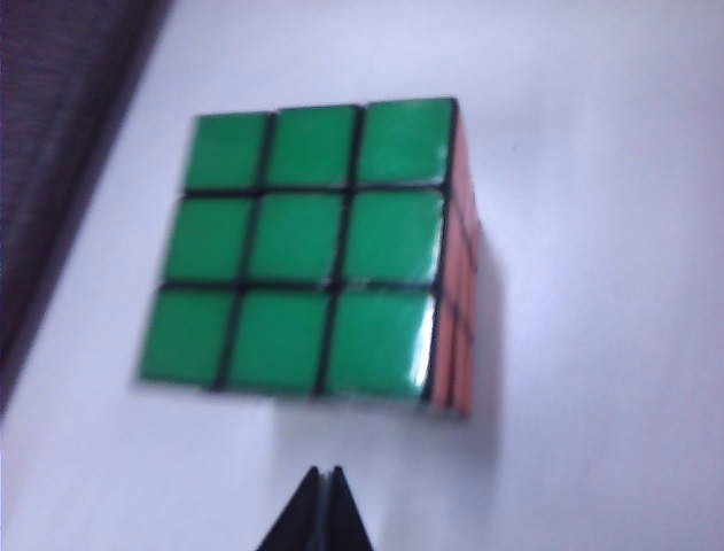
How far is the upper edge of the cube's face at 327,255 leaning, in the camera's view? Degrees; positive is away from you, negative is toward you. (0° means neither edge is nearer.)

21

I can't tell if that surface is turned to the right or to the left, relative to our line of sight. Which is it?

Left.

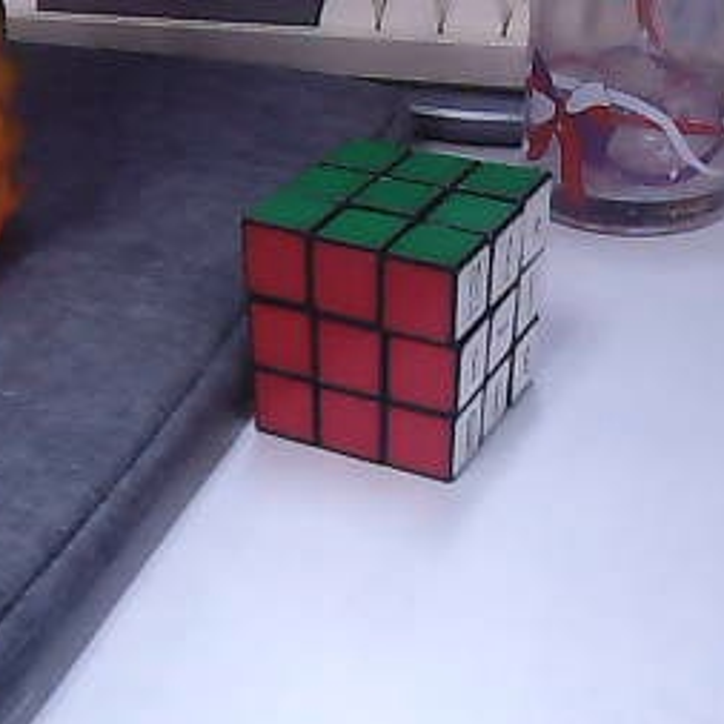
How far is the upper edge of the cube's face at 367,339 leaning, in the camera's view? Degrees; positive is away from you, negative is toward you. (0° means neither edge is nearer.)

-28

